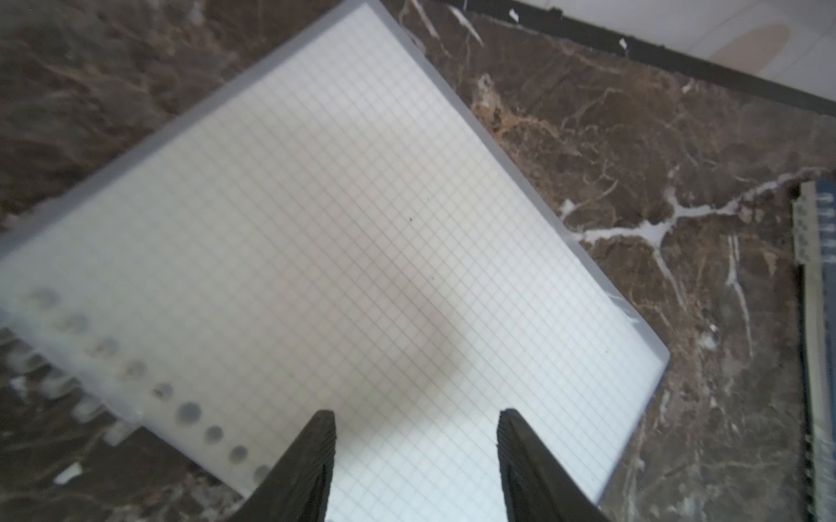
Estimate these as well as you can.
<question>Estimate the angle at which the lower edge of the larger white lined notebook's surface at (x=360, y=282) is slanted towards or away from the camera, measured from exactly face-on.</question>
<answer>1° towards the camera.</answer>
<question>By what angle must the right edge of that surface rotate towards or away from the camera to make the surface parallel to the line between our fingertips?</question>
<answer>Turn it 16° towards the camera.</answer>
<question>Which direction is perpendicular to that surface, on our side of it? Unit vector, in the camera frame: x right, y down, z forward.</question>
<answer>x=0.29, y=-0.09, z=-0.95</answer>
